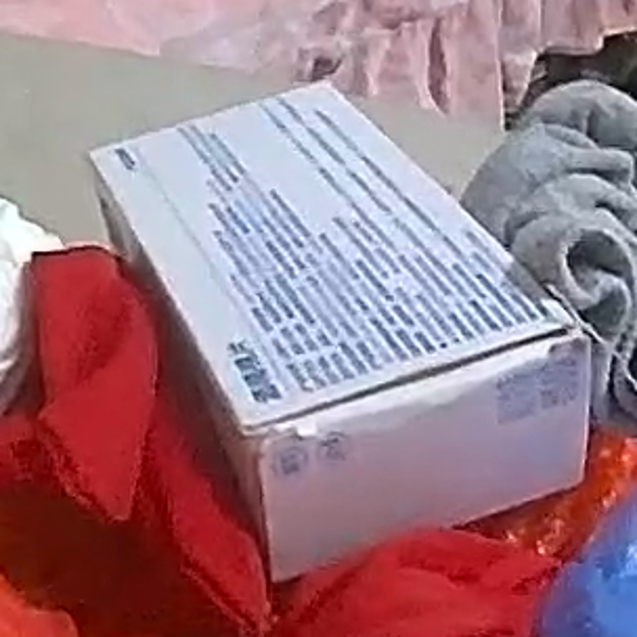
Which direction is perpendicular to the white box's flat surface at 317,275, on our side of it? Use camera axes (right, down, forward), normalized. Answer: x=-0.10, y=-0.83, z=-0.55
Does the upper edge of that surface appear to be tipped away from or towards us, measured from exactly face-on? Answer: away from us
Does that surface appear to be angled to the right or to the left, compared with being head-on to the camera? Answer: to the left
